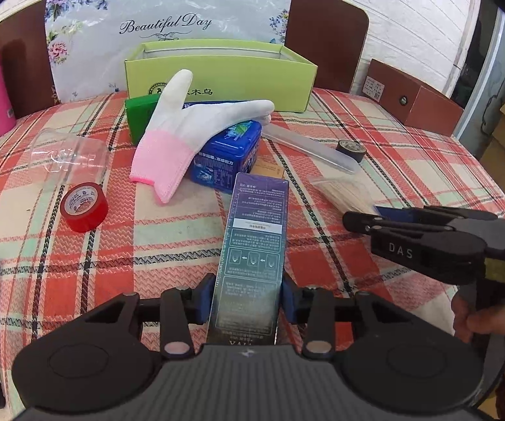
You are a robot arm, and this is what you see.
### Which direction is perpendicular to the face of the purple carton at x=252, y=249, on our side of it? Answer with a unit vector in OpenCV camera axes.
[0.06, -0.51, -0.86]

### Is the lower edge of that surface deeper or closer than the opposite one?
closer

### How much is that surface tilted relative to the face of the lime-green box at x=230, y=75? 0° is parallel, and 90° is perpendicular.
83°

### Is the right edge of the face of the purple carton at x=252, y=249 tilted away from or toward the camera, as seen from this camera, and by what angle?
away by 3°

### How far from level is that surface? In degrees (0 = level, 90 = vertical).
12°

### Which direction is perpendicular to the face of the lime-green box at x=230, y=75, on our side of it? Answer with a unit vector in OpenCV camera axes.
[0.23, 0.78, -0.58]

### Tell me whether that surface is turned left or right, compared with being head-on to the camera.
right

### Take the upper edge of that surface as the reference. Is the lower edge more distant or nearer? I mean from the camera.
more distant

